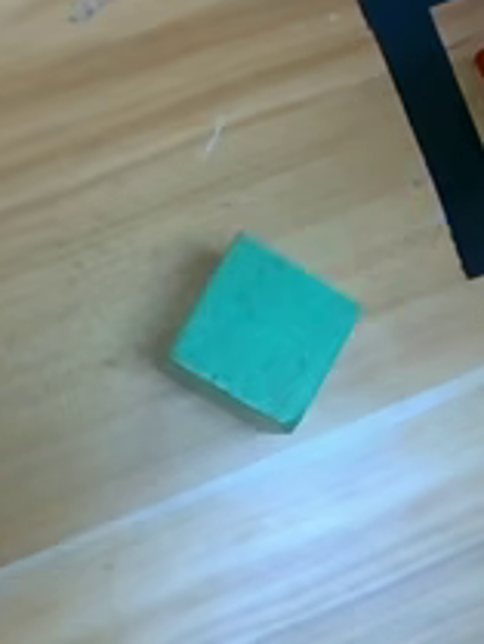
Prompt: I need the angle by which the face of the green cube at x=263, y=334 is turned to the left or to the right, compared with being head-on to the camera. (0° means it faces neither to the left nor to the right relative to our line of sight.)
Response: right by 10°

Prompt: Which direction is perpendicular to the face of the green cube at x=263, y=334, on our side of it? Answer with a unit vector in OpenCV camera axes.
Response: [0.15, -0.11, -0.98]

